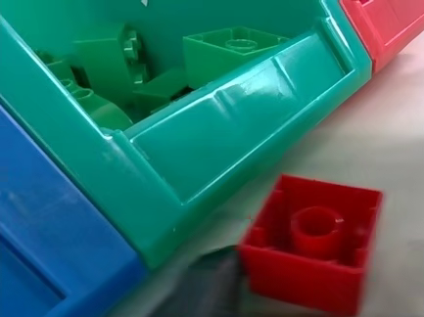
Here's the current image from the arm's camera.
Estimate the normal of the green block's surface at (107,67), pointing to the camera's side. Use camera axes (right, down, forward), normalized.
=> x=-0.46, y=0.25, z=-0.85
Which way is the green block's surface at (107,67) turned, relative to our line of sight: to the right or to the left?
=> Left.
